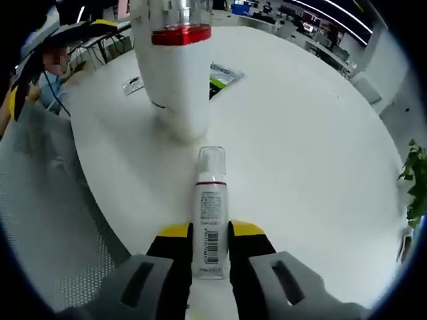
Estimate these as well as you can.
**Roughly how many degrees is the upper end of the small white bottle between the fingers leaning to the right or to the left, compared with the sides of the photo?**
1 degree to the right

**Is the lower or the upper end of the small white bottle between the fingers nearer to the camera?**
The lower end

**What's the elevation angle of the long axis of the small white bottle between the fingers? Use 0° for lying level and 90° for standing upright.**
6 degrees

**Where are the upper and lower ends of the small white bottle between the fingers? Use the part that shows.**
(212, 146) and (209, 279)

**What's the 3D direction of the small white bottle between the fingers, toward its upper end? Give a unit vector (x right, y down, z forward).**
[0.01, -0.84, 0.54]

